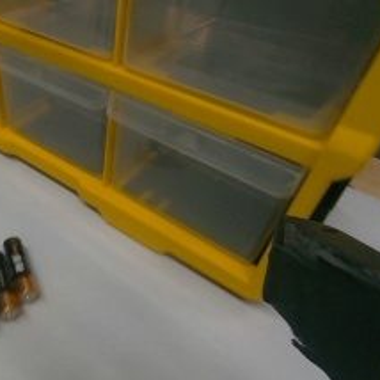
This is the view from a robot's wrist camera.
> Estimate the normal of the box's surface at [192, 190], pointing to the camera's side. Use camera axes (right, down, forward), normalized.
x=-0.50, y=0.51, z=-0.70
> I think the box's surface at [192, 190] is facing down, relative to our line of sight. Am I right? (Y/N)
Y
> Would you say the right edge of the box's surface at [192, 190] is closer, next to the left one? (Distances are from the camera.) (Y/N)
Y
